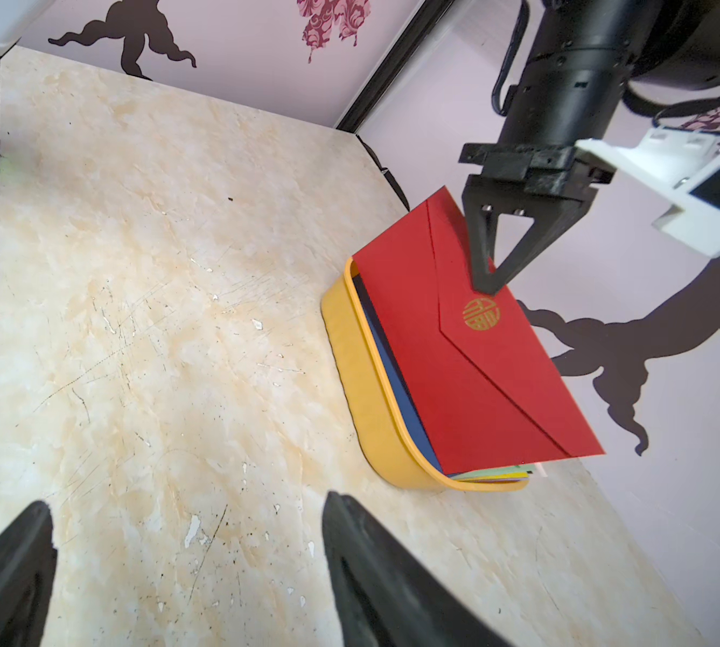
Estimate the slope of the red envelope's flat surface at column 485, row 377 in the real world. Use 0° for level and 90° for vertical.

81 degrees

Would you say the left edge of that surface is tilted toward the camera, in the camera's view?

no

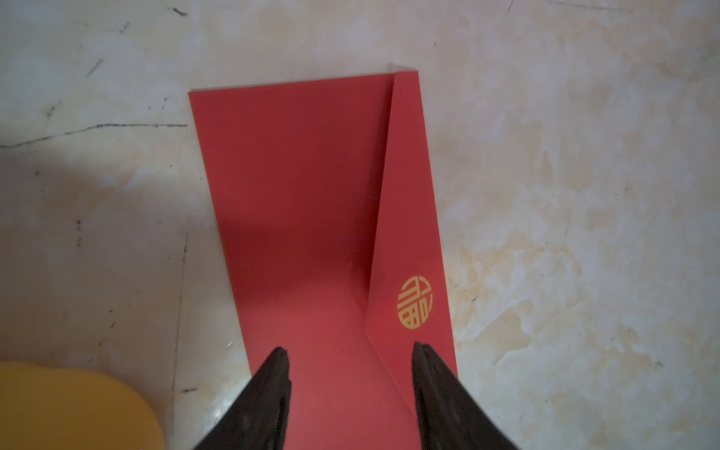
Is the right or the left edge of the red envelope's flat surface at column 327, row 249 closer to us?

the left edge

